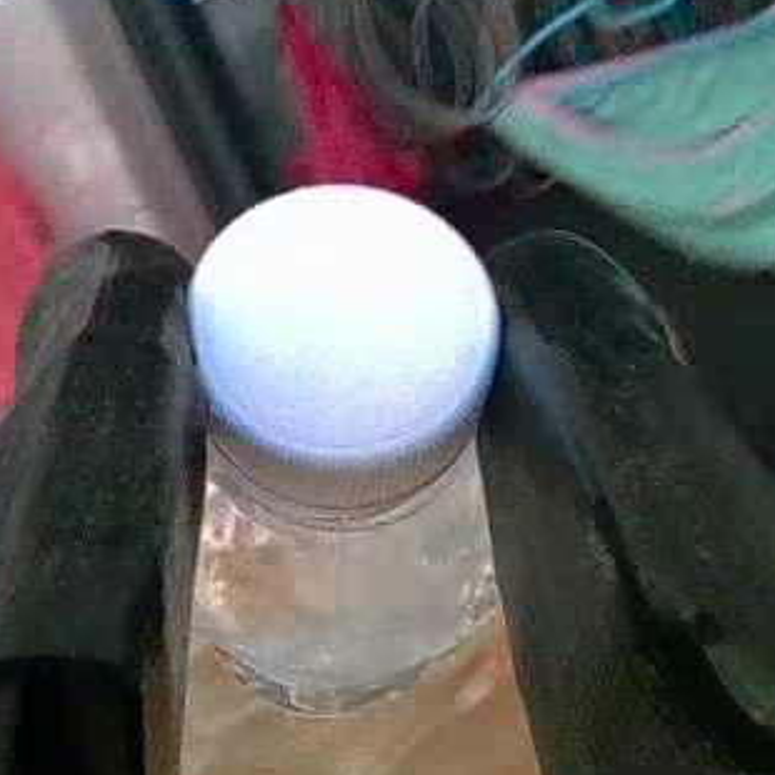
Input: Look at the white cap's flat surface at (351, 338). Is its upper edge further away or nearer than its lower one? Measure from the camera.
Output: Further away
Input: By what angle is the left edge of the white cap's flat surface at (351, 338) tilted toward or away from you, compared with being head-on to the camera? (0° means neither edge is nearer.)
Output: Toward by 1 degree
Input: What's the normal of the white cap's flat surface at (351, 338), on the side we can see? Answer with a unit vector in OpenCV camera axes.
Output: x=0.05, y=-0.36, z=-0.93
